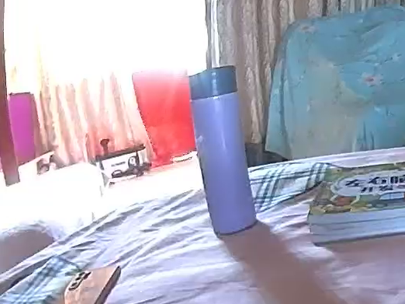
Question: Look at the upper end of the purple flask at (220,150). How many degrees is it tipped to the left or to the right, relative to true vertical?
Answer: to the right by 1 degree

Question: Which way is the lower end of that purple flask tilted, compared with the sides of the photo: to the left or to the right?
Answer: to the right

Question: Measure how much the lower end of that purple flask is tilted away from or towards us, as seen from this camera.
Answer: away from us by 8 degrees

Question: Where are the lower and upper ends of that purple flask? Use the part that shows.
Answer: (236,232) and (210,68)

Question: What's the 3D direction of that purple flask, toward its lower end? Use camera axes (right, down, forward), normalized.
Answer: (0.19, 0.97, 0.13)

